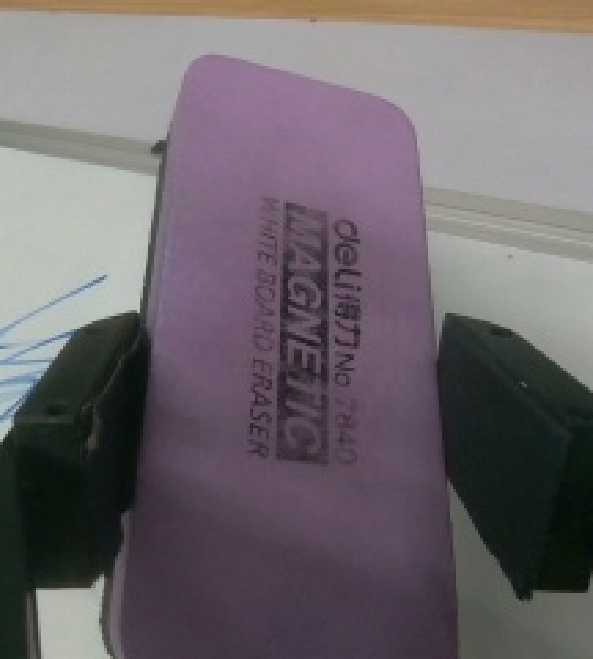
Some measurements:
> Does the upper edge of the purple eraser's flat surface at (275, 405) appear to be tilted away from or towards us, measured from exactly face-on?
Away from us
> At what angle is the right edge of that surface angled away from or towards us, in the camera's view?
Away from us by 15 degrees
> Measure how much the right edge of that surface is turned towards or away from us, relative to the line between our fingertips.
Away from us by 10 degrees
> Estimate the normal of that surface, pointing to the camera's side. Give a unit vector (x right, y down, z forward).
(0.28, -0.38, -0.88)
